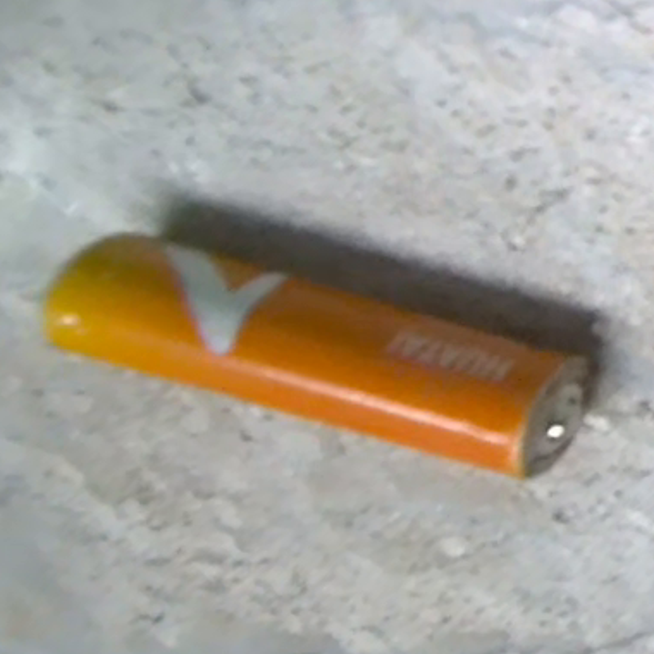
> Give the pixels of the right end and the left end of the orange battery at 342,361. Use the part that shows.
576,430 and 57,276
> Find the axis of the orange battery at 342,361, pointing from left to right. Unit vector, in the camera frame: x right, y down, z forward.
x=0.77, y=0.34, z=-0.53
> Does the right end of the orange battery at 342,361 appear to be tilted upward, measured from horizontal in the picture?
nope
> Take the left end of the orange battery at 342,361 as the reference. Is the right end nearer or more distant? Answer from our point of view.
nearer
